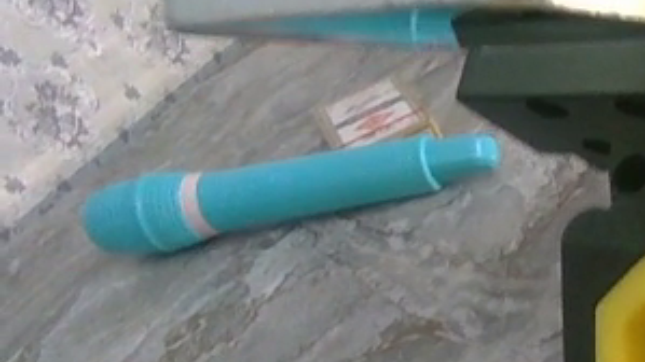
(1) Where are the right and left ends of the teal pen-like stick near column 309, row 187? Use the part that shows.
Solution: column 499, row 150 and column 87, row 231
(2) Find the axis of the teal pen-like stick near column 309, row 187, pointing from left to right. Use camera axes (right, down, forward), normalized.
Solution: x=0.89, y=-0.21, z=-0.40
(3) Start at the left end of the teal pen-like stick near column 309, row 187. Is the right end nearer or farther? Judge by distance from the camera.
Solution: nearer
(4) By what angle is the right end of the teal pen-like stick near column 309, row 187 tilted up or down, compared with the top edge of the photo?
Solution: 11° up
